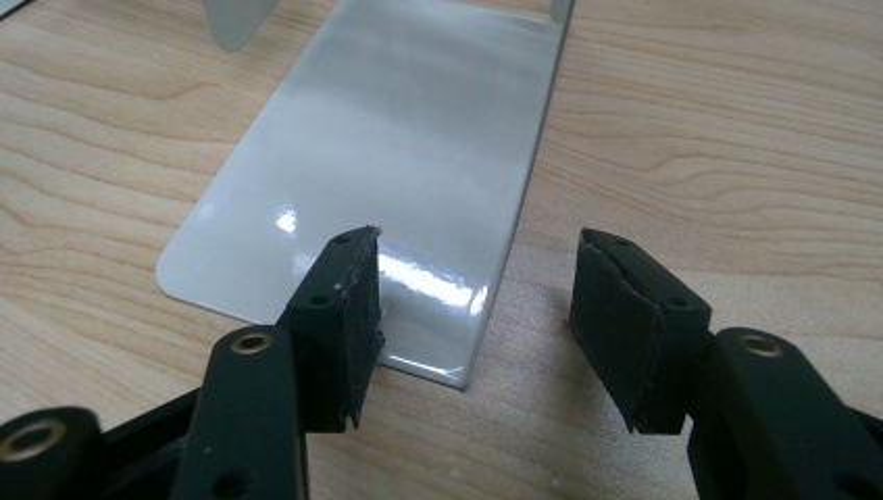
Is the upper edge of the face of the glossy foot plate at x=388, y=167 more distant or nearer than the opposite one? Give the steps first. Normal (right, down, forward): x=-0.01, y=-0.49, z=-0.87
Result: more distant
